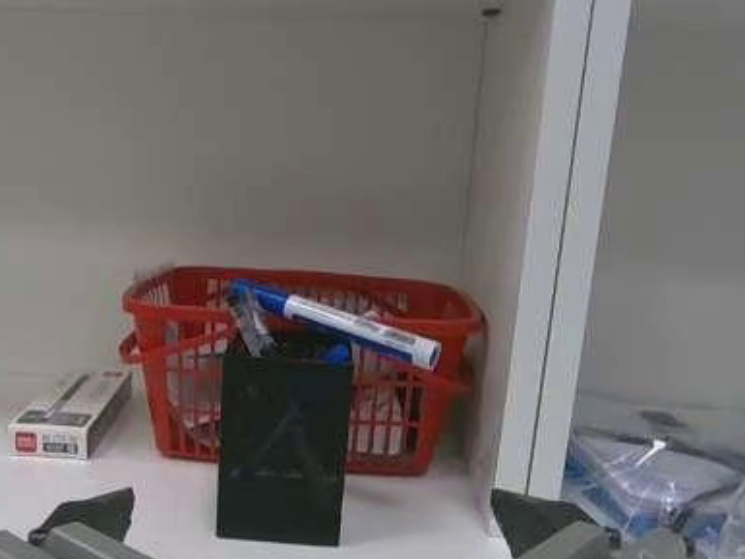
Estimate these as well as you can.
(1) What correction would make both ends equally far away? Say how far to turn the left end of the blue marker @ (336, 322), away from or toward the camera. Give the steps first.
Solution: Ends: left (235, 287); right (439, 357)
Axis, right to left (right, down, forward): x=-0.89, y=-0.28, z=0.36
Result: Turn it toward the camera by 23 degrees
